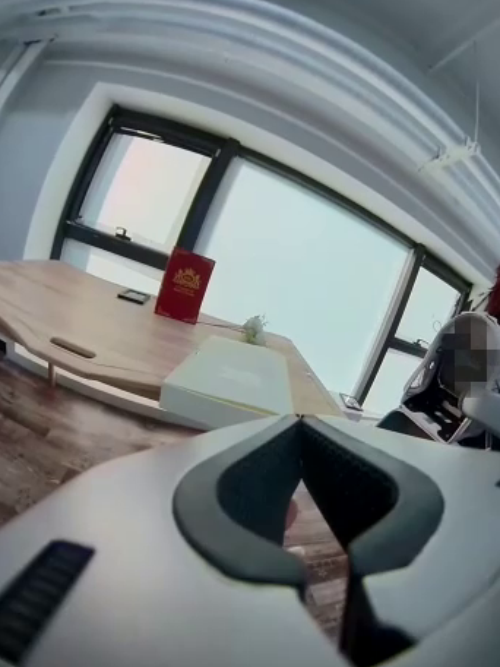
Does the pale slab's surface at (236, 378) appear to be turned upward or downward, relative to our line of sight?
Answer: upward
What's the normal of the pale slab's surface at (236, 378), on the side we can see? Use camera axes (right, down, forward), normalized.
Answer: (0.27, -0.93, -0.26)
